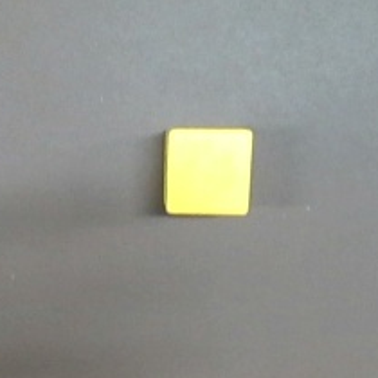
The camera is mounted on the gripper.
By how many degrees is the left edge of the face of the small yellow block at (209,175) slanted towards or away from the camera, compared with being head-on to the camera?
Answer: towards the camera by 8°
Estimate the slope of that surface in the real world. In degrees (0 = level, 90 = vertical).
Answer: 3°
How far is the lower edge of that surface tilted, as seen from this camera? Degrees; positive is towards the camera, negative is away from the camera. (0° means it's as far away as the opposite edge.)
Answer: -2
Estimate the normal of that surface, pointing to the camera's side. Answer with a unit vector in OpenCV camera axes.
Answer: [0.12, 0.05, -0.99]
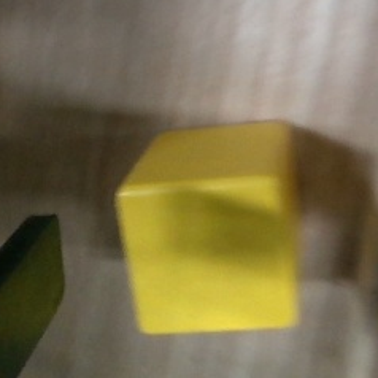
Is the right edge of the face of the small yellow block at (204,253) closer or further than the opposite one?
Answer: closer
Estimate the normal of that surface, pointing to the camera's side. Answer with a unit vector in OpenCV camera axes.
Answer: [-0.21, 0.48, -0.85]
